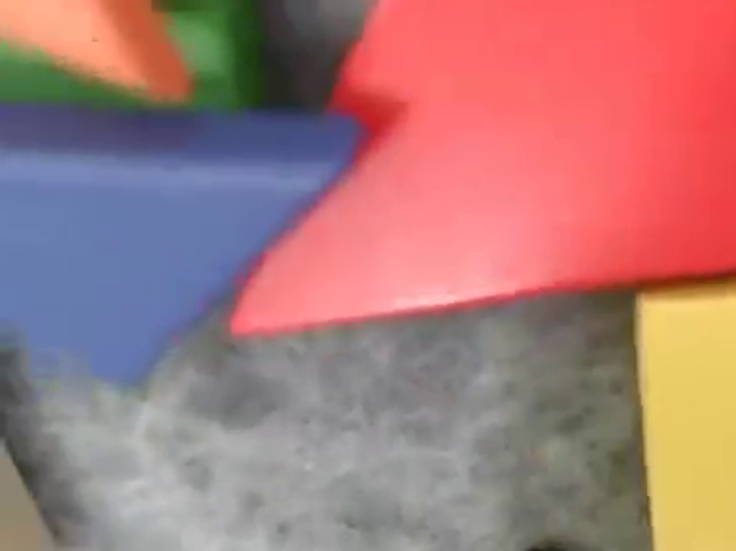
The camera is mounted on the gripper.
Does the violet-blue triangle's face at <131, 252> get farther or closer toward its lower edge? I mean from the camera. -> Farther.
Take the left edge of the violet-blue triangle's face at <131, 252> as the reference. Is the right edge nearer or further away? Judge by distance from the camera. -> Nearer.
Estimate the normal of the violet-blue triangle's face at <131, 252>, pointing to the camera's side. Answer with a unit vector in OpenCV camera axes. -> [-0.16, 0.68, -0.72]
